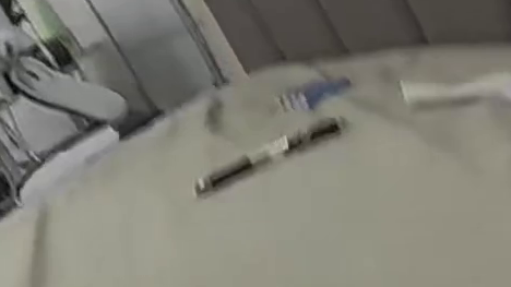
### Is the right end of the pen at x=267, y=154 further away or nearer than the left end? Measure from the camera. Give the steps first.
Ends: right x=341, y=121; left x=194, y=191
Axis, left to right (right, down, forward): [0.86, -0.45, 0.23]
Result: Further away

